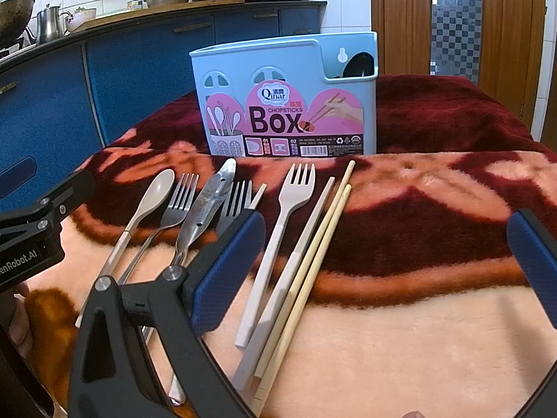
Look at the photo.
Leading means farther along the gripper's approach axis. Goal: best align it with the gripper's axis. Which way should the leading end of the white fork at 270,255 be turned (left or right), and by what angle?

turn it right by 1 degree

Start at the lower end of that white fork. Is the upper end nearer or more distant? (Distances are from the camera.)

more distant

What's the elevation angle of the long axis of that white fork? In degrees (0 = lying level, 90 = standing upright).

1 degree

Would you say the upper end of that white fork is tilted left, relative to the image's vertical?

no

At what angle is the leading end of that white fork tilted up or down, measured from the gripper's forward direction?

up by 9 degrees

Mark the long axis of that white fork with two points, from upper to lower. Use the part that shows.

306,161 and 240,348

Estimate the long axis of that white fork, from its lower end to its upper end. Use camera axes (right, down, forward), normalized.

[0.28, -0.63, 0.72]

